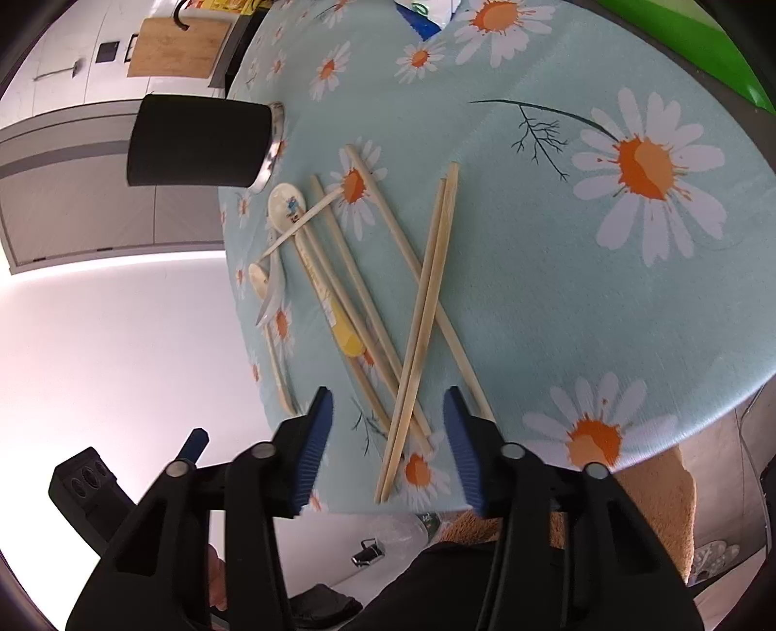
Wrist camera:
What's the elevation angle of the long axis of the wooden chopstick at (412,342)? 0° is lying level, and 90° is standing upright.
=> 1 degree
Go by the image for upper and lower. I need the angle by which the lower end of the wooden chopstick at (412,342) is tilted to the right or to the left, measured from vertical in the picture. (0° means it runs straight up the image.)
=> to the left by 11 degrees
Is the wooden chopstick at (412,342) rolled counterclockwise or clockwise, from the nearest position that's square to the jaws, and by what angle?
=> clockwise by 9 degrees
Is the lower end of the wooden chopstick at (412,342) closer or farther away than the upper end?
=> farther away
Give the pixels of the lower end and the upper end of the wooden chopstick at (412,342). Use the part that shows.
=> (377,503) and (441,179)
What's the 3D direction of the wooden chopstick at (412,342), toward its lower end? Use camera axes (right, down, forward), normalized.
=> x=-0.16, y=0.95, z=0.26
